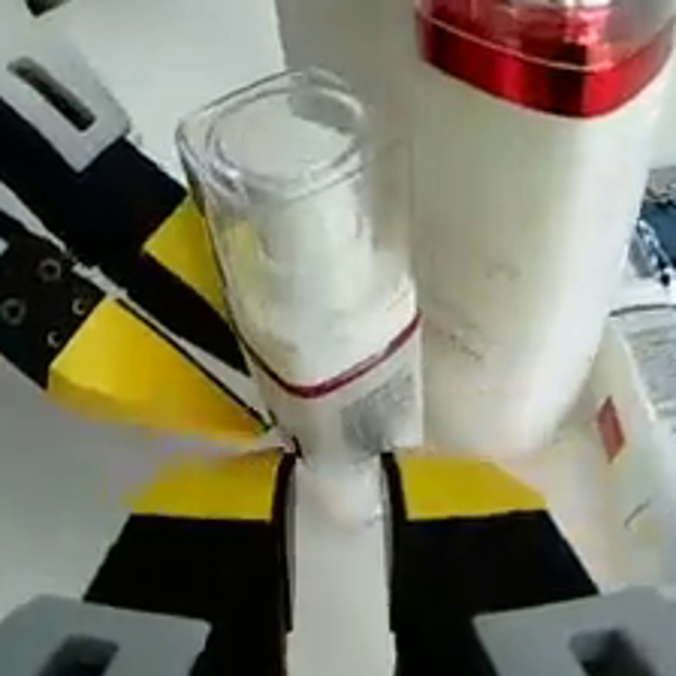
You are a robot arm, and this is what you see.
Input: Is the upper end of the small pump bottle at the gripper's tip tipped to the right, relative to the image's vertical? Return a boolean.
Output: False
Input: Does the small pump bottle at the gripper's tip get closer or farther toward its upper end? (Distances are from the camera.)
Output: Closer.
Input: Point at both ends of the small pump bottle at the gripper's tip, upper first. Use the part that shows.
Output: x=268, y=75 and x=367, y=519
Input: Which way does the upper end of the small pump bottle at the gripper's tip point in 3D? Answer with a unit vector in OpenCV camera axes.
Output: (-0.13, -0.63, -0.77)
